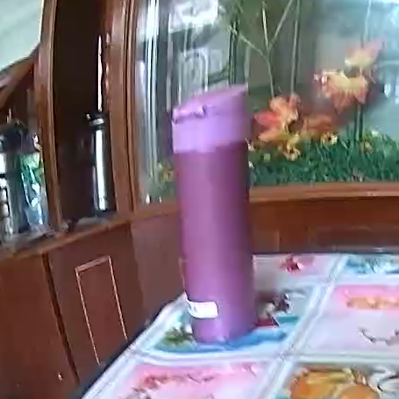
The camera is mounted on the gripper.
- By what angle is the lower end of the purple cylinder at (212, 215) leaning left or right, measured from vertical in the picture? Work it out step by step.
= Ends: lower (225, 341); upper (210, 90)
Result: 3 degrees right.
